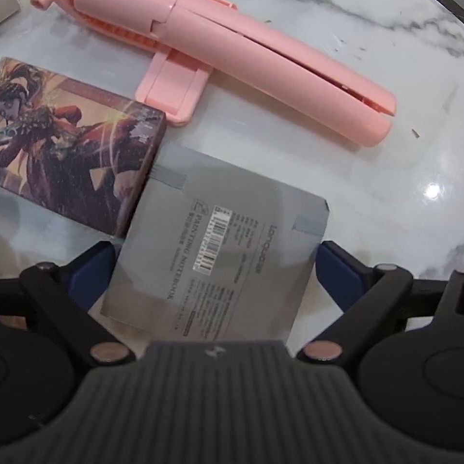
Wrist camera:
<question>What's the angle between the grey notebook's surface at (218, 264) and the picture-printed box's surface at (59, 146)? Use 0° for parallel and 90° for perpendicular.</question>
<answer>2°</answer>
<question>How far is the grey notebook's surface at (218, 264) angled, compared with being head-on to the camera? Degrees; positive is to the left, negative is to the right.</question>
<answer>-6</answer>
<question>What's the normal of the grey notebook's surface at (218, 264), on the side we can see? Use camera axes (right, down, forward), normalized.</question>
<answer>[0.14, -0.01, -0.99]</answer>
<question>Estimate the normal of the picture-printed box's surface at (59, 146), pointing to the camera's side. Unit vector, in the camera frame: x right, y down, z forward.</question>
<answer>[0.17, -0.03, -0.99]</answer>
